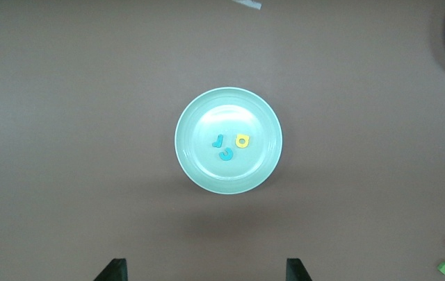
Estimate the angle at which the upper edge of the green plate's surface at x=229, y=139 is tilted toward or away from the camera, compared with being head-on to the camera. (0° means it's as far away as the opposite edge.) Toward the camera by 1°.
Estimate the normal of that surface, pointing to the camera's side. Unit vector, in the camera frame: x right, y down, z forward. (-0.01, 0.03, -1.00)
